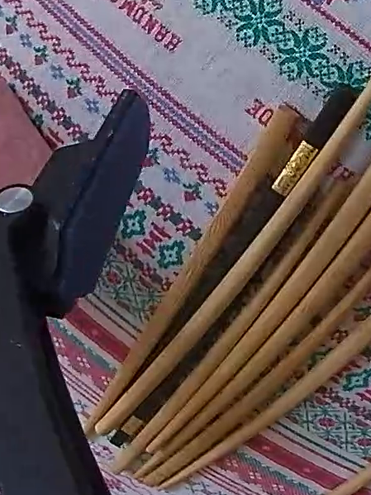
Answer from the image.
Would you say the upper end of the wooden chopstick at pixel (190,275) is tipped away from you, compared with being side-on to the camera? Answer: no
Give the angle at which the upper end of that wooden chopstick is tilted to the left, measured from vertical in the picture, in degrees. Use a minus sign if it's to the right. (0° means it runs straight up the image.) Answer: -33
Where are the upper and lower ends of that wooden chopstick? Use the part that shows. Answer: (292,108) and (83,433)
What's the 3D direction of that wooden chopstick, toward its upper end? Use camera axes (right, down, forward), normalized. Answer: x=0.42, y=-0.71, z=-0.57
